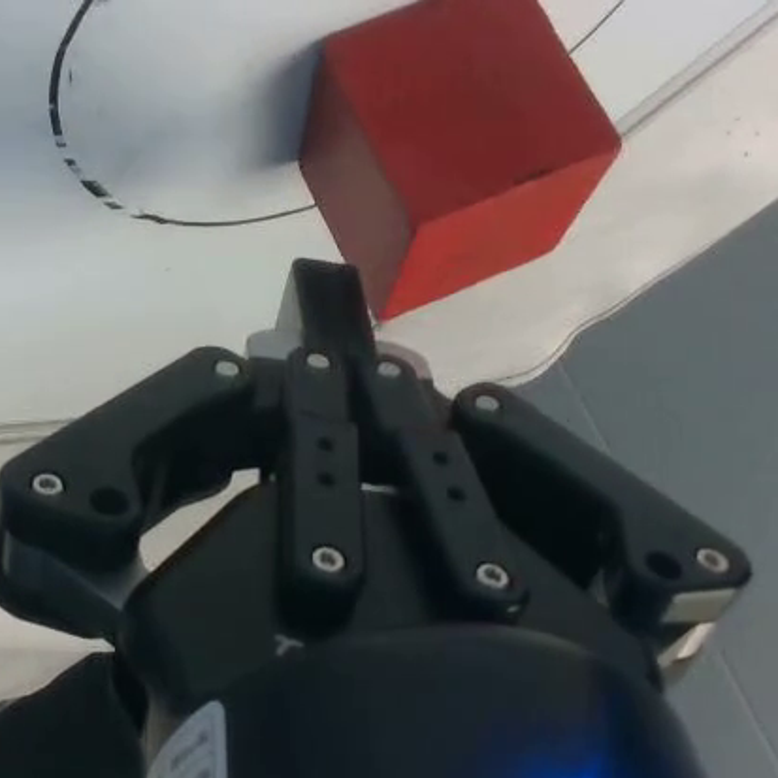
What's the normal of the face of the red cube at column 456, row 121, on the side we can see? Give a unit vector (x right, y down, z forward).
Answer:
x=0.10, y=-0.36, z=-0.93
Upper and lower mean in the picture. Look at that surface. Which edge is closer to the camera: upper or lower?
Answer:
Lower
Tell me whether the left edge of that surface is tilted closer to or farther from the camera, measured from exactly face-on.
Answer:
Closer
